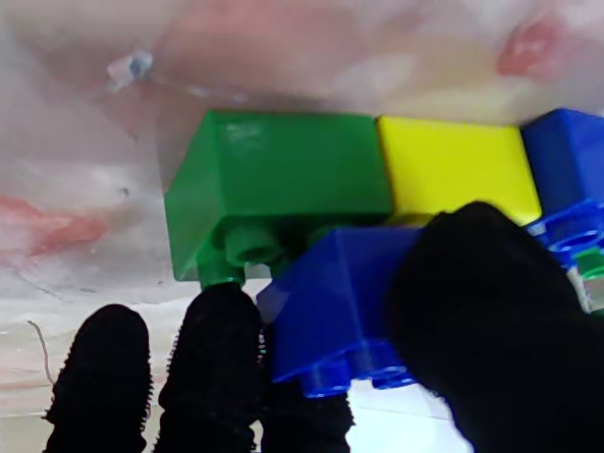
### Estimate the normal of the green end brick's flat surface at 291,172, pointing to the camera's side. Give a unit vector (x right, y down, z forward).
x=0.43, y=-0.36, z=-0.83

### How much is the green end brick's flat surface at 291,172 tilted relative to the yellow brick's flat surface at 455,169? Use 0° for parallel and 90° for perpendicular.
3 degrees

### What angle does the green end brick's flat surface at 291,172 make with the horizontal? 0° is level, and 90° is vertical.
86 degrees

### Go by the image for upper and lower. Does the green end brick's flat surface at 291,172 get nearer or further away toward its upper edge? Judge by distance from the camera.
further away

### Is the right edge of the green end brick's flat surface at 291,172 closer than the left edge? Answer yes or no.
no

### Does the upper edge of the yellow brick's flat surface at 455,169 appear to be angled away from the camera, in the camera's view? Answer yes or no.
yes

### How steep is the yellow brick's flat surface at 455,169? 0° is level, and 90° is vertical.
87 degrees

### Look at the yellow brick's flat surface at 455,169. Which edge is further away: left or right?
the right edge

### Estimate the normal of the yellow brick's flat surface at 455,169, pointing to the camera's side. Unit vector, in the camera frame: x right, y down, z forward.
x=0.47, y=-0.37, z=-0.80

